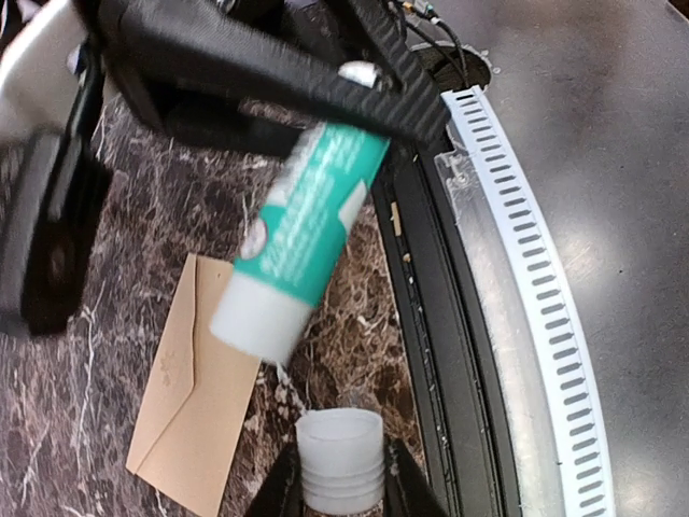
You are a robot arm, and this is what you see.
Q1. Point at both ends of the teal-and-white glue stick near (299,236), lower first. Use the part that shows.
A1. (245,352) and (355,122)

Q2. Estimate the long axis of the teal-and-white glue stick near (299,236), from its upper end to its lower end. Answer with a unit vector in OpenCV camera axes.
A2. (-0.40, 0.90, -0.17)

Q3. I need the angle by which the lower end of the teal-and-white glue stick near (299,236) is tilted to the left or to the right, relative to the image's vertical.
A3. Left by 26°

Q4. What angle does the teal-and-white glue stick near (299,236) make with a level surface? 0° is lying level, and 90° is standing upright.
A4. 3°

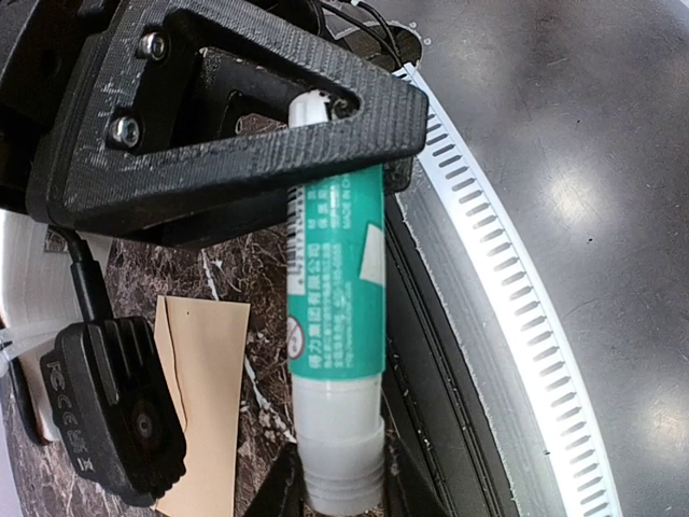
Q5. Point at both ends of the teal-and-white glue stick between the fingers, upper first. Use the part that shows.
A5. (335,166) and (342,514)

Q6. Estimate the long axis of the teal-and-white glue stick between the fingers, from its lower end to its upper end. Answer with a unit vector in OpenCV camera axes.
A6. (-0.02, -1.00, 0.01)

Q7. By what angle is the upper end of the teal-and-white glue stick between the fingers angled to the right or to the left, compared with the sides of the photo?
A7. Left by 1°

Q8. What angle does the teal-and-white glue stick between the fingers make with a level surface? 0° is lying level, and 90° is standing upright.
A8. 14°

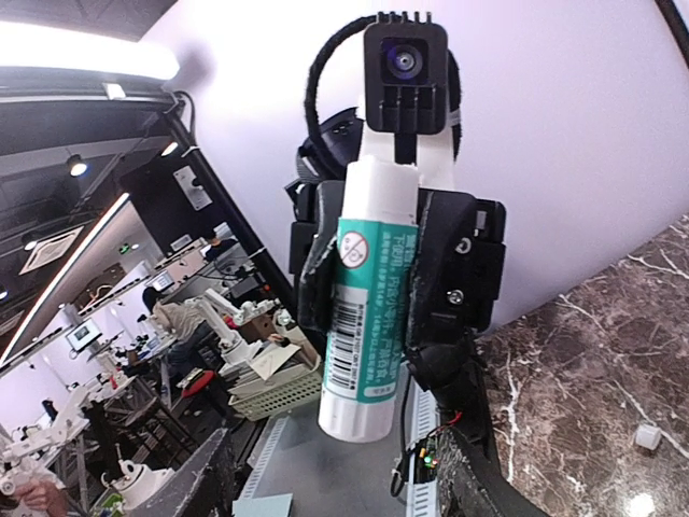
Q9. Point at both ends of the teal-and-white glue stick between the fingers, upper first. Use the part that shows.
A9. (379,157) and (356,442)

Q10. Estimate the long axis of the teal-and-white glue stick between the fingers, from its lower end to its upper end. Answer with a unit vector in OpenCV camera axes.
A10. (0.07, -1.00, -0.06)

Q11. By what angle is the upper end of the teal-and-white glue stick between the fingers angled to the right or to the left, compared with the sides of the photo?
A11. Right by 5°

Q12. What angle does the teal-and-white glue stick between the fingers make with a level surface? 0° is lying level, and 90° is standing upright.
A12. 53°

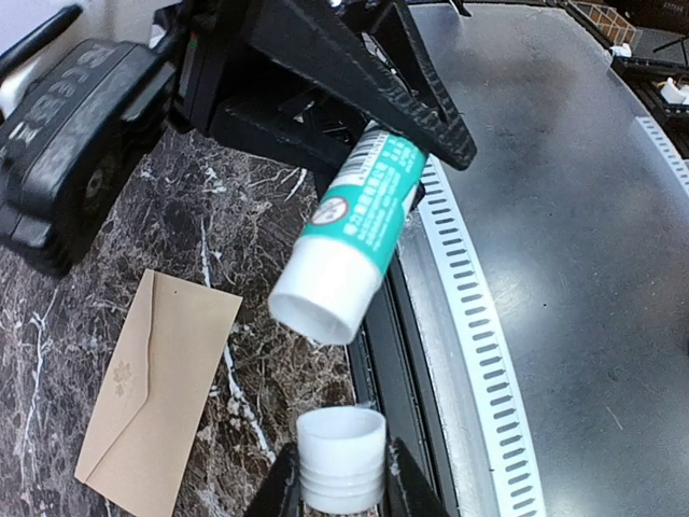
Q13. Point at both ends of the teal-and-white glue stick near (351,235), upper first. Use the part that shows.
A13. (398,134) and (304,335)

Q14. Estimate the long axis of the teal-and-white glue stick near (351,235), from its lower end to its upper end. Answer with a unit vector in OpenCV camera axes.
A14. (0.36, -0.79, 0.49)

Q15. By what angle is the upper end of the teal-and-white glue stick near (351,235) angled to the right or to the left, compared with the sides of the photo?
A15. Right by 25°

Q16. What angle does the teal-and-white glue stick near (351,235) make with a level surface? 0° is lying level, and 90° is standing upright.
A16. 7°

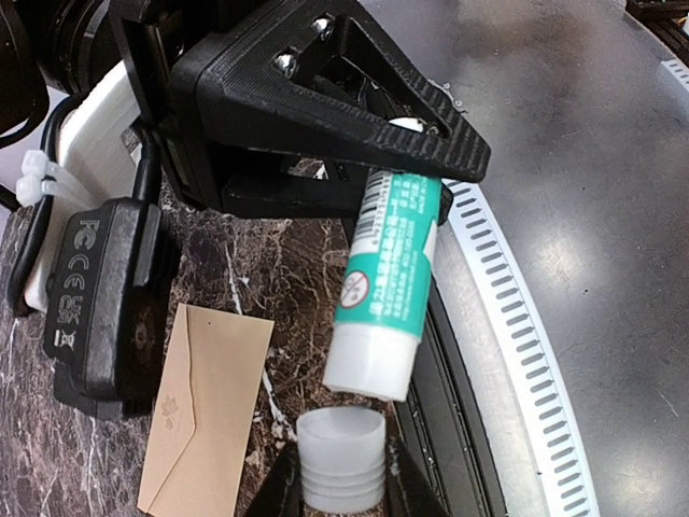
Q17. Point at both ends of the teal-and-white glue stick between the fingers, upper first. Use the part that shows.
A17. (404,172) and (362,397)

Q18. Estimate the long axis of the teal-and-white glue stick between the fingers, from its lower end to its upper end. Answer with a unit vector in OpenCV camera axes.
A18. (0.21, -0.92, 0.34)

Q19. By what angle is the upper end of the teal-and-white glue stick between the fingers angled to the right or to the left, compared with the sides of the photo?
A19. Right by 10°

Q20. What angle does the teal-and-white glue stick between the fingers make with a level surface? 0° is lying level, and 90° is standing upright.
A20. 1°

